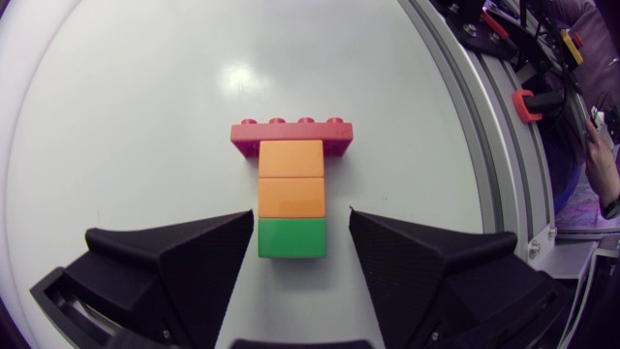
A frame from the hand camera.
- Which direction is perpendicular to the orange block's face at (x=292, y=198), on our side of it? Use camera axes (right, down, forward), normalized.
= (0.05, -0.23, -0.97)
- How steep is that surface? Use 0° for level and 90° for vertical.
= 2 degrees
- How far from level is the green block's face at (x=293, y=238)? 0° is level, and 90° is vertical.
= 2 degrees
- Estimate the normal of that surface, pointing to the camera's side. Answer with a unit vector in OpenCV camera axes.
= (0.05, -0.16, -0.99)
